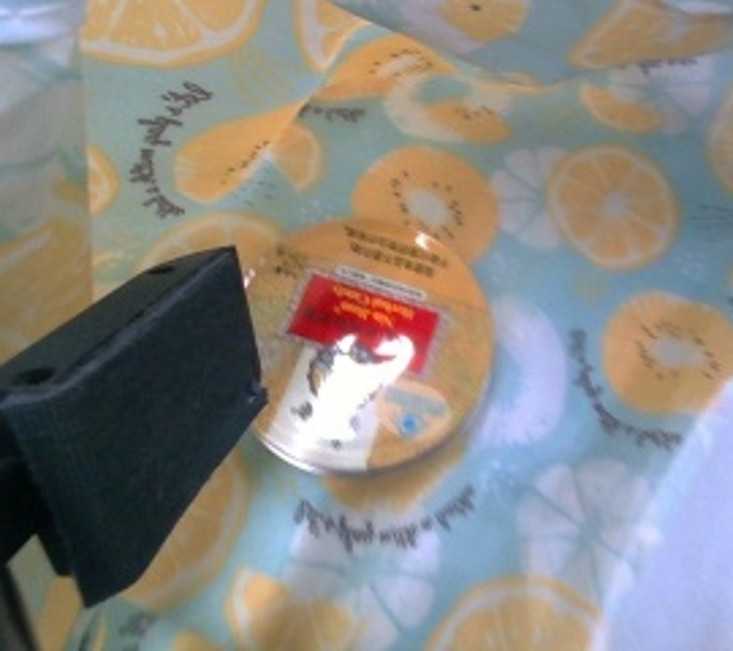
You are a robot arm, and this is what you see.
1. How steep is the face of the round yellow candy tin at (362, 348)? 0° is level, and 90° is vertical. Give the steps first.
Normal (right, down, forward): [-0.04, -0.36, -0.93]
Up: [-0.03, -0.37, -0.93]
Result: 0 degrees
